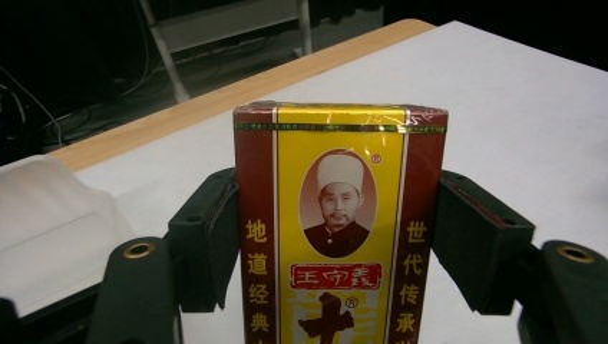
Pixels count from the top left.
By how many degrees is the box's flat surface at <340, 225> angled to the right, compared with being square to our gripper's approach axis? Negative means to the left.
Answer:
0
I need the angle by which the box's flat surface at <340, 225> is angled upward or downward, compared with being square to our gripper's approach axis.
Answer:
Up by 6°.
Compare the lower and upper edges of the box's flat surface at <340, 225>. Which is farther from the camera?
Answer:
Lower.
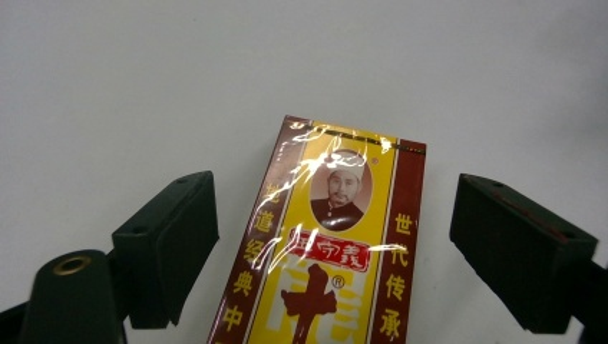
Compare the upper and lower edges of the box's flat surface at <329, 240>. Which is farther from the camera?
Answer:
Upper.
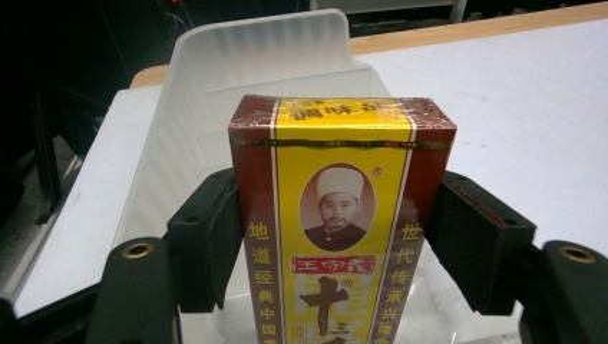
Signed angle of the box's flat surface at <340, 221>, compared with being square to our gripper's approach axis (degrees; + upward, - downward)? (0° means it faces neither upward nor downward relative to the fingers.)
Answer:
-9
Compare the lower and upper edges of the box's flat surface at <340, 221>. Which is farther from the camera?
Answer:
Lower.
